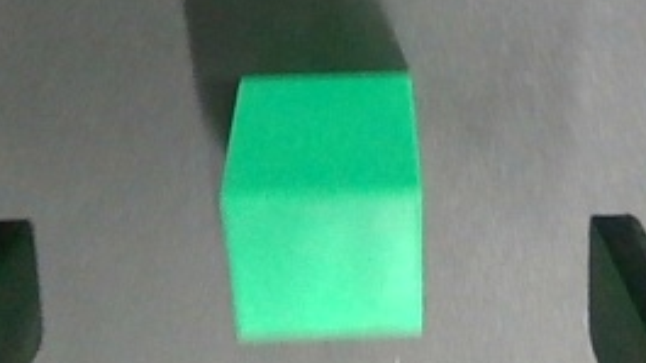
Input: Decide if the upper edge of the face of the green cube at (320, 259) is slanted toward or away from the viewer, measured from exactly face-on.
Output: Toward.
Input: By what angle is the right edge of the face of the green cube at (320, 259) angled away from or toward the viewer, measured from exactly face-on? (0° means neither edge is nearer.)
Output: Toward by 2°.
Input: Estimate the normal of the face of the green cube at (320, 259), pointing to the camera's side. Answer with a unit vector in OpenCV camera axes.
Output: [-0.03, 0.64, -0.77]
